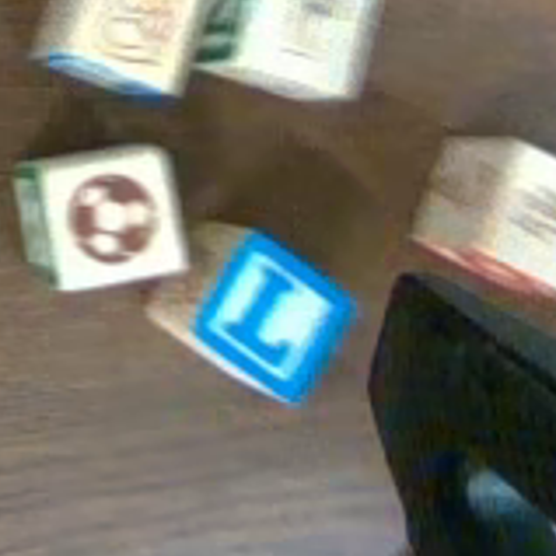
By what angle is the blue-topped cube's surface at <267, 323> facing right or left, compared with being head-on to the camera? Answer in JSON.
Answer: {"direction": "right", "degrees": 23}
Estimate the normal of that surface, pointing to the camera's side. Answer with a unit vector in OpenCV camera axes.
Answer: (0.40, 0.08, -0.91)
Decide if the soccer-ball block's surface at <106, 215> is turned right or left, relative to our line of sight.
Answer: Right.
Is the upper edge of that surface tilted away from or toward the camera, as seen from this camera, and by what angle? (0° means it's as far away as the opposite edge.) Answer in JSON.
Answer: {"direction": "toward", "degrees": 4}
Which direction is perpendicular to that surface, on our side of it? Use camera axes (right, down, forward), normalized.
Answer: (0.42, 0.10, -0.90)
